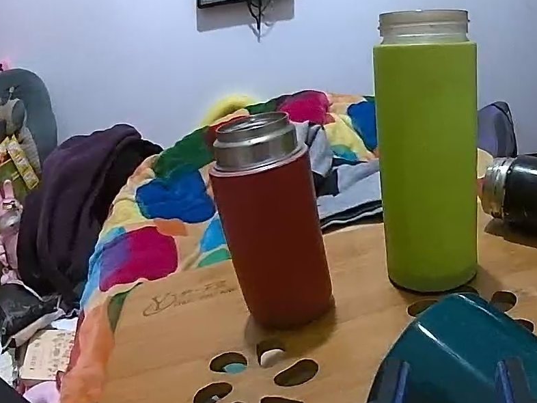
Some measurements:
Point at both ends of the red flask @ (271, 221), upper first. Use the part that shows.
(254, 115) and (295, 326)

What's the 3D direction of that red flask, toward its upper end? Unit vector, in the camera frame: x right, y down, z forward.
x=-0.18, y=-0.93, z=-0.32

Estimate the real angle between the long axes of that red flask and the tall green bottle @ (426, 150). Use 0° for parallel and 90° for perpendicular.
2 deg.

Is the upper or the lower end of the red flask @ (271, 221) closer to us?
Upper.

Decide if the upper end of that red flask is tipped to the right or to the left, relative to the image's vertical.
Left.

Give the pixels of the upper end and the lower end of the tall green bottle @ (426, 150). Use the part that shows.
(421, 10) and (433, 292)

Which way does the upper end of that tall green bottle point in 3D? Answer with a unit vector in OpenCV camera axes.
x=-0.21, y=-0.92, z=-0.34

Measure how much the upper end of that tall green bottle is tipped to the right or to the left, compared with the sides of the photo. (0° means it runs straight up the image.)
2 deg left.

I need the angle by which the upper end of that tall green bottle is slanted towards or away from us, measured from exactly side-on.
18 deg towards.

